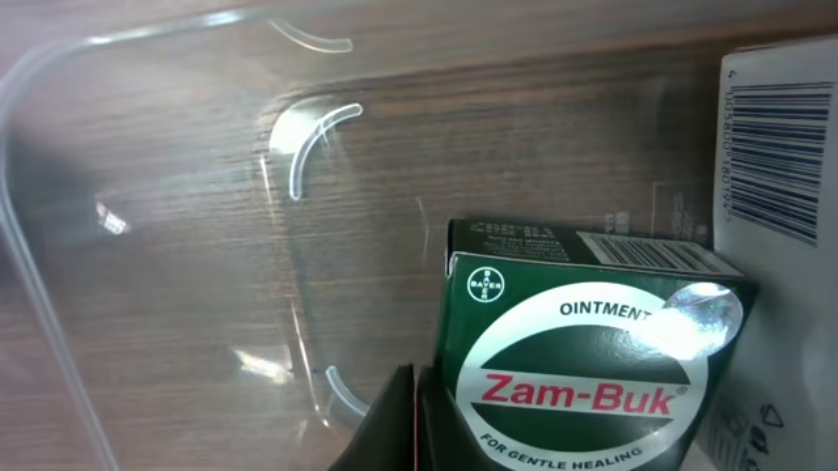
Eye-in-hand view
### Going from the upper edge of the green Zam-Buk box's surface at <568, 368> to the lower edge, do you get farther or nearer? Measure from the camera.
Farther

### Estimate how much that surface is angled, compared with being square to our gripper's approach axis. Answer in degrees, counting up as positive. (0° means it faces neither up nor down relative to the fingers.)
8

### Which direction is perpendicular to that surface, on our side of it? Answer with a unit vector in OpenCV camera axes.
x=-0.02, y=0.31, z=-0.95

